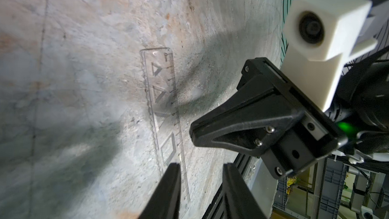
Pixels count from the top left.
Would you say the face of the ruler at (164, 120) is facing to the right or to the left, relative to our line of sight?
right
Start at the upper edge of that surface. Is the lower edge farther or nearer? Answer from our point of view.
farther
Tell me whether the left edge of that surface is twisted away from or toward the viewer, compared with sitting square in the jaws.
toward
